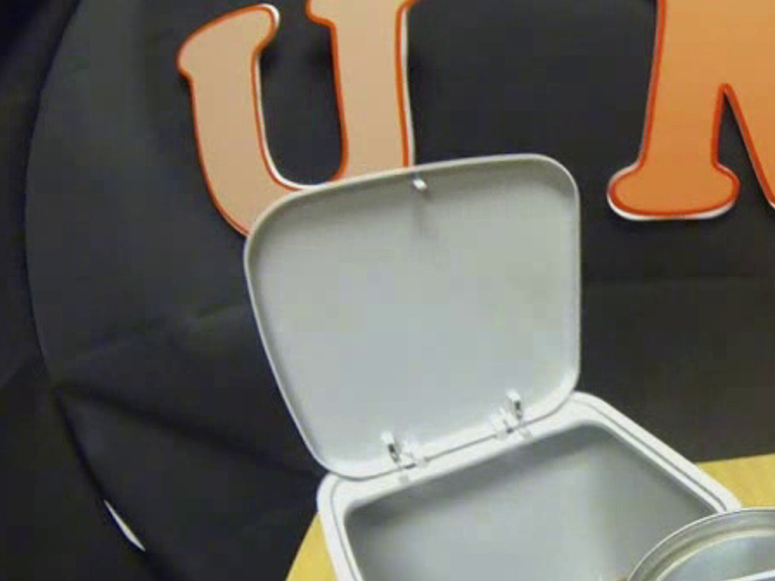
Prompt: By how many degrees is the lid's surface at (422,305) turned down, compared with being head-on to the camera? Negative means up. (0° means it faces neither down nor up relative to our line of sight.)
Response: 21

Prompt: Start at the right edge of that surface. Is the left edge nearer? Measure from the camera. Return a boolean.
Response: true

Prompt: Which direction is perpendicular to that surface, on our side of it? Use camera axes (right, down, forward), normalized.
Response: (0.22, 0.32, -0.92)

